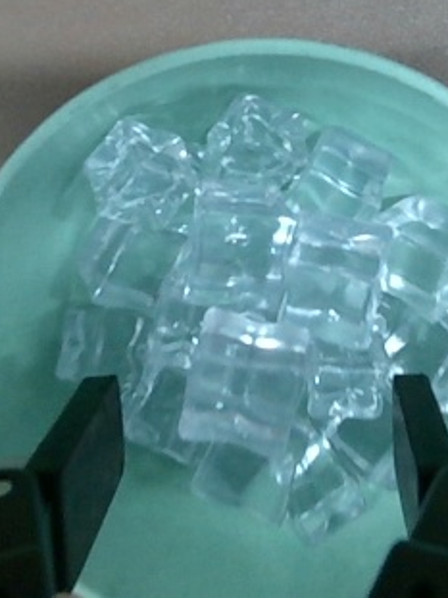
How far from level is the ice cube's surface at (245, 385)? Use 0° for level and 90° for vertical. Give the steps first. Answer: Normal (right, down, forward): [-0.07, 0.29, -0.96]
Up: [-0.10, 0.35, -0.93]
Result: 4 degrees
